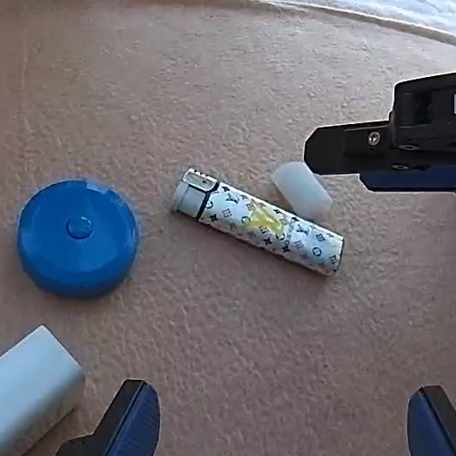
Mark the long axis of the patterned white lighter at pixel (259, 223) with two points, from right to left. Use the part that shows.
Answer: (340, 263) and (177, 184)
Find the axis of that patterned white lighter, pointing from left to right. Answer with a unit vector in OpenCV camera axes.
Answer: x=0.90, y=0.44, z=0.05
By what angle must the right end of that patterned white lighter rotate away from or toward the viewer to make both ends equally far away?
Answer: Turn it toward the viewer by 6 deg
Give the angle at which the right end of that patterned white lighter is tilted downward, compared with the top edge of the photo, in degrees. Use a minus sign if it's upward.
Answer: 26
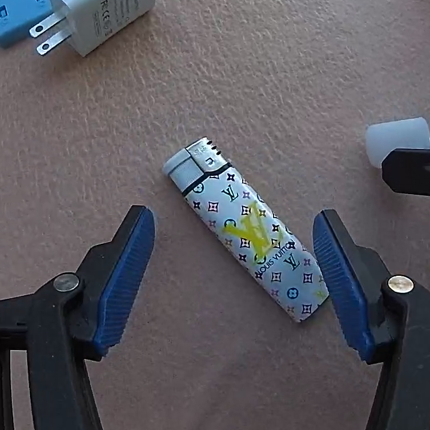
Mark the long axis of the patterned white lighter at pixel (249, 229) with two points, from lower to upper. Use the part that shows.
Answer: (318, 308) and (183, 147)
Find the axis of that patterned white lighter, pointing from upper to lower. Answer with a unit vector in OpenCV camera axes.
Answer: x=0.62, y=0.78, z=-0.05
